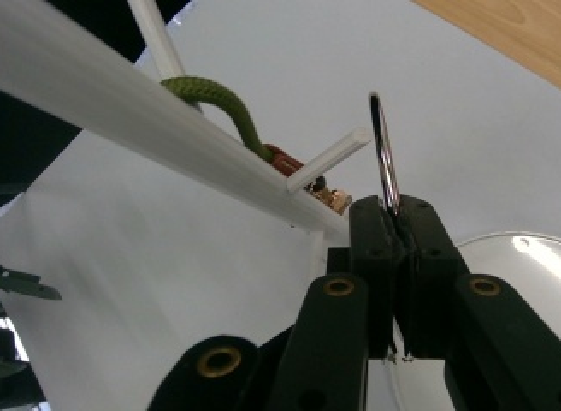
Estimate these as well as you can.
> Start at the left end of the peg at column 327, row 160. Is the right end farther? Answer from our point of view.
no
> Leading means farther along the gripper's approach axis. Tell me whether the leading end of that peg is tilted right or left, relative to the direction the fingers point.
left
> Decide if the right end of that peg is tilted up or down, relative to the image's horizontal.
up
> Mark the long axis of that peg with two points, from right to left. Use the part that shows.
column 367, row 132 and column 286, row 189
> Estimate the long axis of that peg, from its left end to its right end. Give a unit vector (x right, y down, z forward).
x=0.51, y=-0.35, z=-0.79
